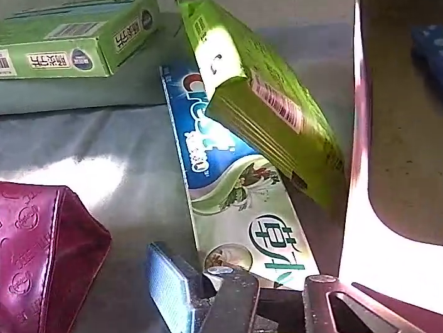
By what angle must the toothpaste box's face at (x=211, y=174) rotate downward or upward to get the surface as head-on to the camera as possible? Turn it 51 degrees down.
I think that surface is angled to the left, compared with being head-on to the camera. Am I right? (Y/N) Y
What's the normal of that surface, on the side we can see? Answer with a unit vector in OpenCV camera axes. [-0.13, -0.77, -0.62]
